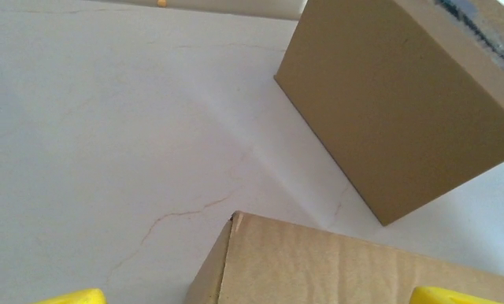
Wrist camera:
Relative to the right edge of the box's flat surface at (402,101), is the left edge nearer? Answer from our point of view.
No.
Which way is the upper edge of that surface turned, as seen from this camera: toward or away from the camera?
Toward the camera.
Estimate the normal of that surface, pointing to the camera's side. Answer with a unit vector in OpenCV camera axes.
x=-0.81, y=0.33, z=-0.49
